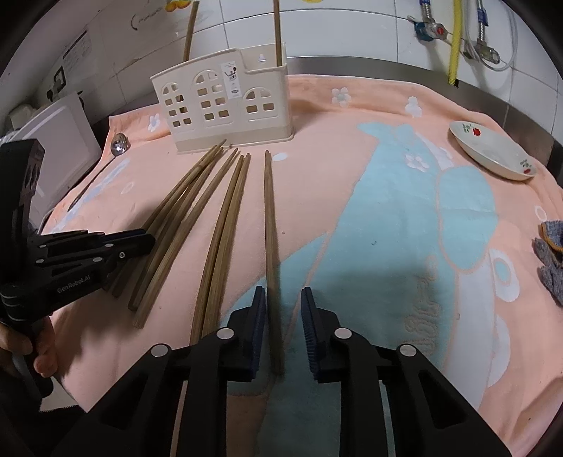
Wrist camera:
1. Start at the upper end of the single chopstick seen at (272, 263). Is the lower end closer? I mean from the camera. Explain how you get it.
Ends: lower (278, 375); upper (267, 150)
Axis, upper to lower (right, down, forward): (0.07, 0.72, -0.69)
Result: yes
